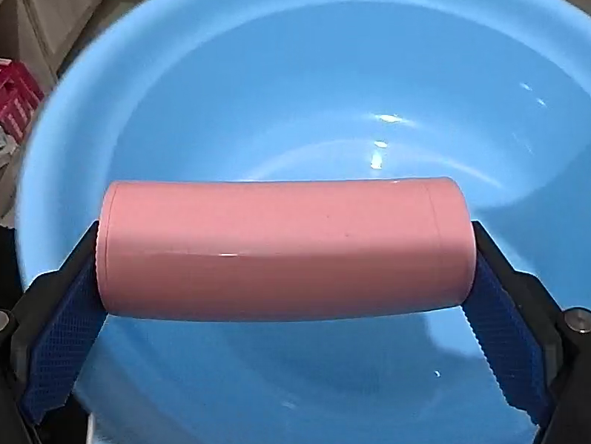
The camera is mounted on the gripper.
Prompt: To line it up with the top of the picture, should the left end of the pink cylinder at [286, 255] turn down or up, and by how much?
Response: Turn it up by 1°.

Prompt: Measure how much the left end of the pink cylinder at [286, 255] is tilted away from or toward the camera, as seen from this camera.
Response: Toward by 2°.

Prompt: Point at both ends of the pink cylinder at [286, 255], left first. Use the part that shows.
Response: [96, 248] and [475, 243]

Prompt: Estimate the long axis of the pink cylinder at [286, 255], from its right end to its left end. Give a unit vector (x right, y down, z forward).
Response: [-1.00, 0.01, -0.06]

